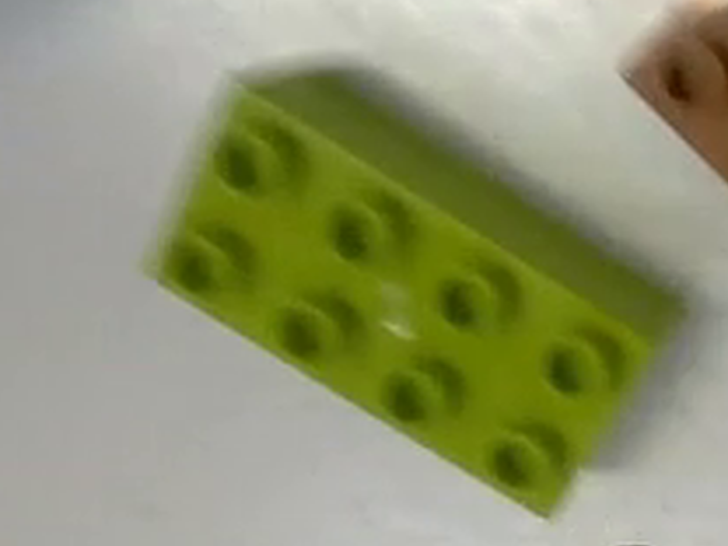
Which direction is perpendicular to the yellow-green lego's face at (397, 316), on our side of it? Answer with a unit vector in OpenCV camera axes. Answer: x=-0.40, y=0.22, z=-0.89
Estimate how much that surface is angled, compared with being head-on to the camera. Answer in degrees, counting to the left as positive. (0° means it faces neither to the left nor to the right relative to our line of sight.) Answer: 23
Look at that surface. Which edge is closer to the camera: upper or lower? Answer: Upper
